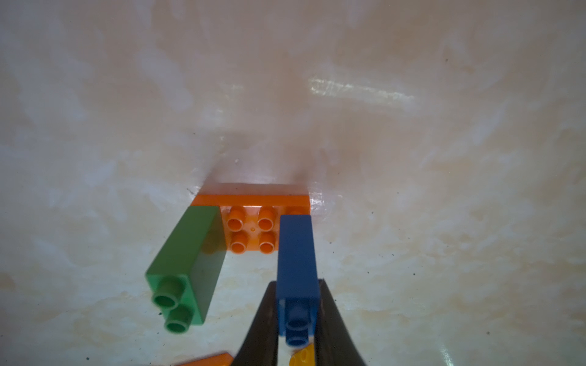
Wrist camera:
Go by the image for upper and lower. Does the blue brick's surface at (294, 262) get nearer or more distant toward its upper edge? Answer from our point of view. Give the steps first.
Normal (right, down, forward): [-0.01, -0.81, -0.58]
Result: More distant
